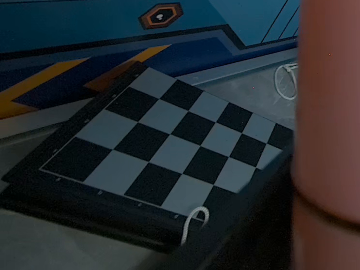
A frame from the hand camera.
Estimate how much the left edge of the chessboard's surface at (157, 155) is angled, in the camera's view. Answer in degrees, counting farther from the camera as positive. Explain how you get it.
Normal (right, down, forward): [0.24, -0.55, -0.80]
Result: -14
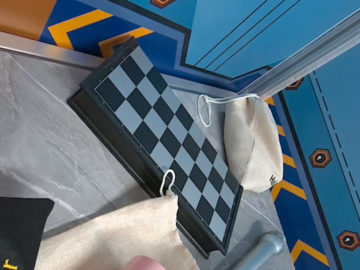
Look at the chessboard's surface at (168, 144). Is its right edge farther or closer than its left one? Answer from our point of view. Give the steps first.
Normal (right, down, forward): [0.72, -0.43, -0.55]
Result: farther
